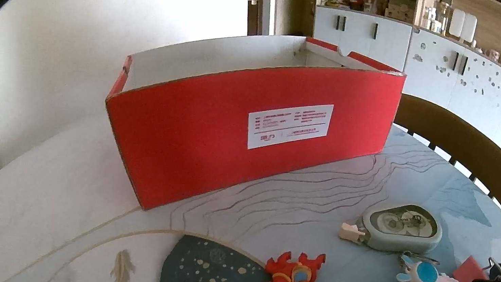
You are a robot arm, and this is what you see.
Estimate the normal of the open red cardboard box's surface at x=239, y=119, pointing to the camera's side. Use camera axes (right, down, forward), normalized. (0.35, 0.53, -0.77)
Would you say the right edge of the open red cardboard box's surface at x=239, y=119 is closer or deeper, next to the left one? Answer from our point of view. deeper
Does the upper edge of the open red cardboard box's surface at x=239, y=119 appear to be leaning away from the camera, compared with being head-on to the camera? no
